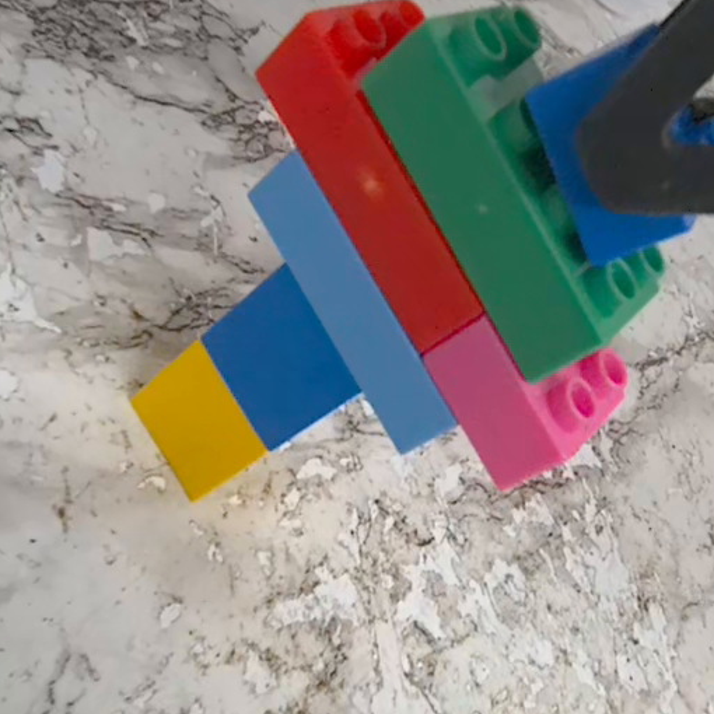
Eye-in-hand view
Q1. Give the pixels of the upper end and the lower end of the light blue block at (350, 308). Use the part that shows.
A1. (270, 168) and (428, 444)

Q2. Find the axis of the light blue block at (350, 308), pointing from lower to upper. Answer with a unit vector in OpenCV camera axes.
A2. x=-0.52, y=-0.85, z=-0.06

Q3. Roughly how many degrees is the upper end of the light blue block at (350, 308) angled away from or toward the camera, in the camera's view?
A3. 1° toward the camera.

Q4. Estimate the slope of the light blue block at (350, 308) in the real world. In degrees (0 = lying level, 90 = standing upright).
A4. 4°.

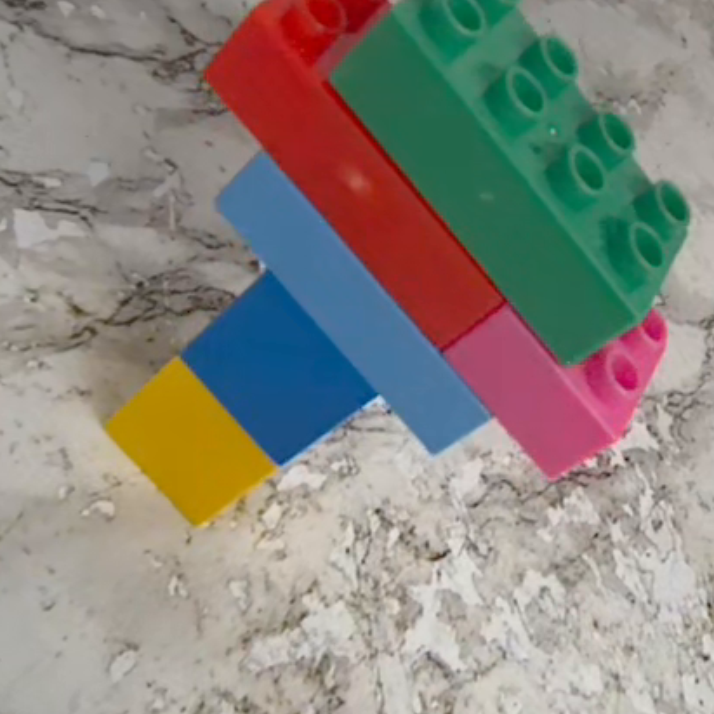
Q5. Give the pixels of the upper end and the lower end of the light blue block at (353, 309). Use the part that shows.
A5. (237, 175) and (467, 441)

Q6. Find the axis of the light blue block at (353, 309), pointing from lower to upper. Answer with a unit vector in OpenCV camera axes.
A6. x=-0.67, y=-0.72, z=-0.16

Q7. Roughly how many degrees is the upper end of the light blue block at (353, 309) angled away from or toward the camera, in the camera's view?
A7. 8° toward the camera.

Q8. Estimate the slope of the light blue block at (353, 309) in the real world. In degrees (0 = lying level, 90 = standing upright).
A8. 2°.

